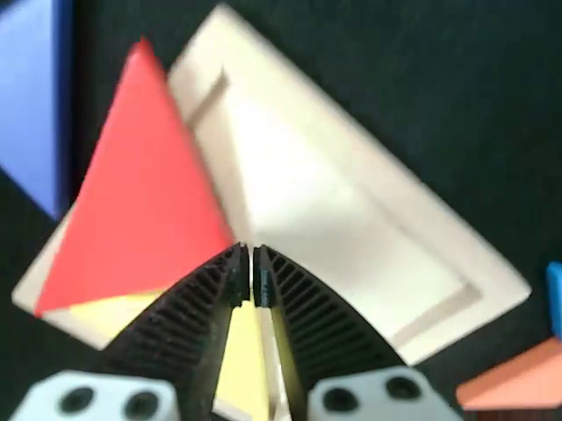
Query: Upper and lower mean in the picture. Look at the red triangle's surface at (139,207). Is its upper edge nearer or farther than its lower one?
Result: nearer
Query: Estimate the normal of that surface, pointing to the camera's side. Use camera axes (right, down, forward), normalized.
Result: x=0.02, y=0.52, z=-0.85
